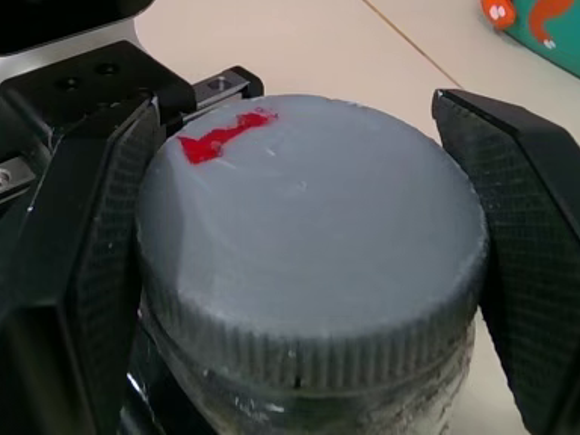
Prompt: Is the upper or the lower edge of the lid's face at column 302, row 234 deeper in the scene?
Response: Upper.

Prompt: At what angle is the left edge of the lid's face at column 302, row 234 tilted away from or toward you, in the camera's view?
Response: Toward by 2 degrees.

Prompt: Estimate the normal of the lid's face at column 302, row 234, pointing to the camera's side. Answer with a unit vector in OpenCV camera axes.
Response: x=0.01, y=-0.66, z=-0.75

